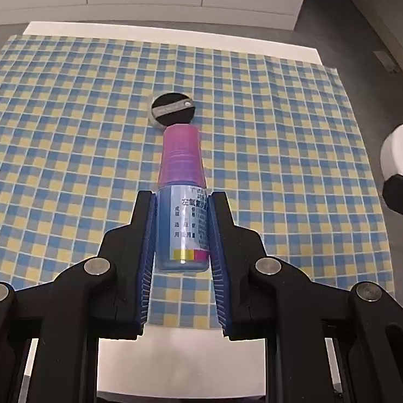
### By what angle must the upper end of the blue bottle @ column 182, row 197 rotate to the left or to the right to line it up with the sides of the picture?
0 degrees

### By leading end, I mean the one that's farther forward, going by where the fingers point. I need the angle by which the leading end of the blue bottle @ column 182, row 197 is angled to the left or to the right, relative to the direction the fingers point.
1 degree to the right

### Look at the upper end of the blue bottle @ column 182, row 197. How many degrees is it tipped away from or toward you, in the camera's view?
31 degrees away from me

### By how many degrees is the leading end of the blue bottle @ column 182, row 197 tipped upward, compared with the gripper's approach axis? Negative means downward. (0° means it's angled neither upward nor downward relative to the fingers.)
32

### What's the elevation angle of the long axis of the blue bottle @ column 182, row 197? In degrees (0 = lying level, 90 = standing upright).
3 degrees

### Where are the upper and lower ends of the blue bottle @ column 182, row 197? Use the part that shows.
column 182, row 123 and column 181, row 271

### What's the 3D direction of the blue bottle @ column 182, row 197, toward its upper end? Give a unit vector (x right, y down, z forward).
[-0.03, -0.88, 0.47]

